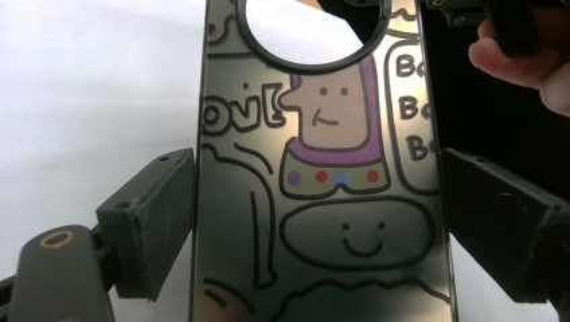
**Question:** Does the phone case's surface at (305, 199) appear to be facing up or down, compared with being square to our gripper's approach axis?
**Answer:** Up

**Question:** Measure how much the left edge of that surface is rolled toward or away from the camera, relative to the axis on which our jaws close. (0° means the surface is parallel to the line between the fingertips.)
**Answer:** 2 degrees away

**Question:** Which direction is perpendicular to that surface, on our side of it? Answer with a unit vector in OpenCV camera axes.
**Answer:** [-0.04, -0.15, -0.99]

